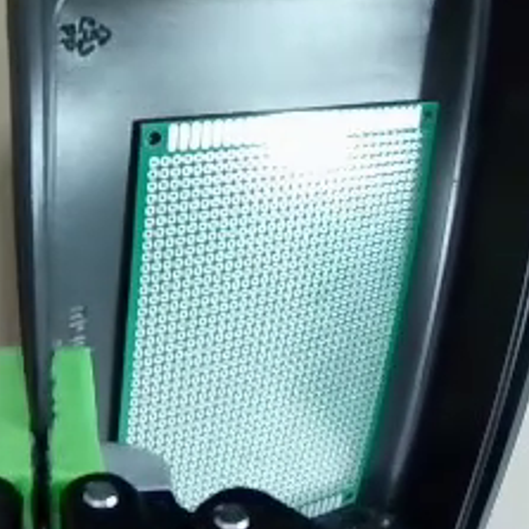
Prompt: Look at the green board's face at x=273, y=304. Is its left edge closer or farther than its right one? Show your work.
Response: Normal (right, down, forward): [0.51, 0.42, -0.75]
Result: Closer

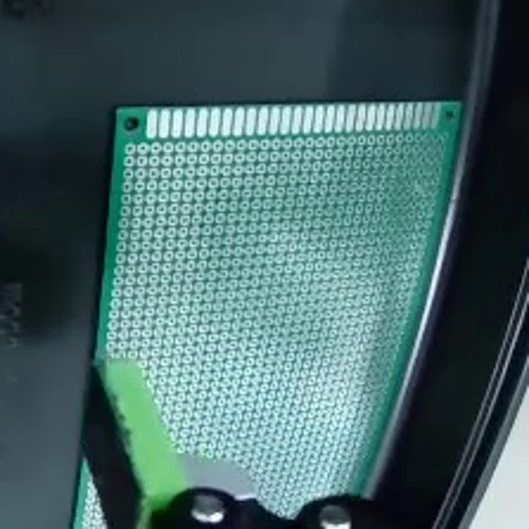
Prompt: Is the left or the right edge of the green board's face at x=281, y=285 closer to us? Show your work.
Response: Normal (right, down, forward): [0.43, 0.46, -0.78]
Result: Left

